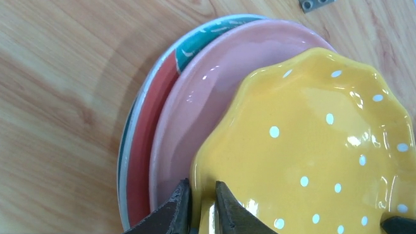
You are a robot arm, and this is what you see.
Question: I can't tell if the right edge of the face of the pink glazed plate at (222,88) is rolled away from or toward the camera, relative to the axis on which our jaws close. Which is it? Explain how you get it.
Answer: Normal (right, down, forward): [0.48, -0.09, -0.87]
Line between the fingertips: [1.00, 0.02, 0.02]
Result: away from the camera

